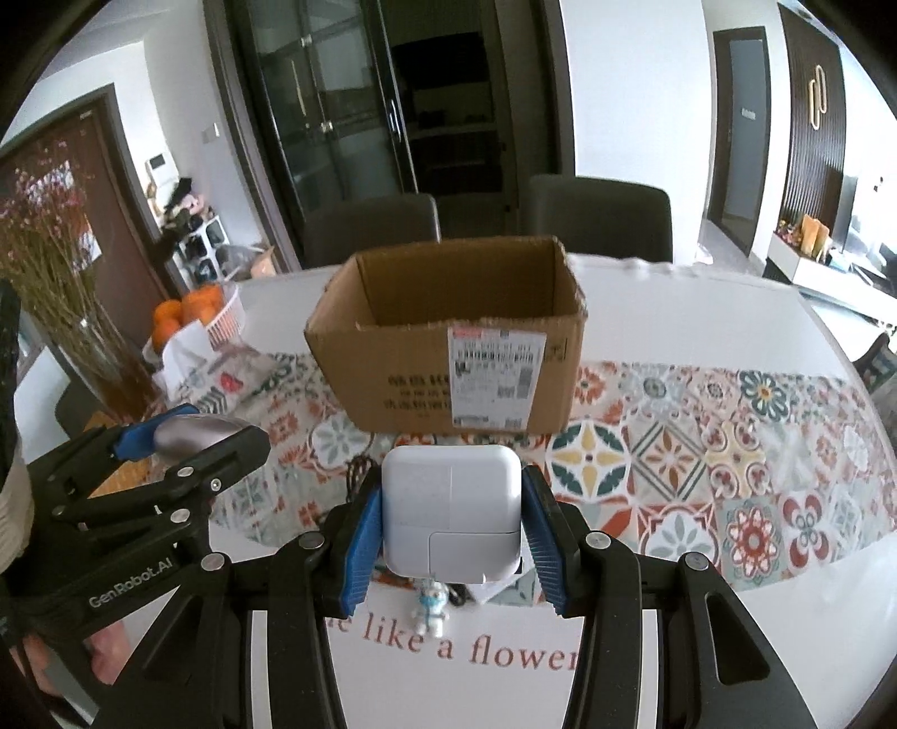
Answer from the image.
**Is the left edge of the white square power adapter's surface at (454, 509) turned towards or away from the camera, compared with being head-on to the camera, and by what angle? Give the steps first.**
Normal (right, down, forward): [-0.09, -0.40, -0.91]
Result: Away by 4°

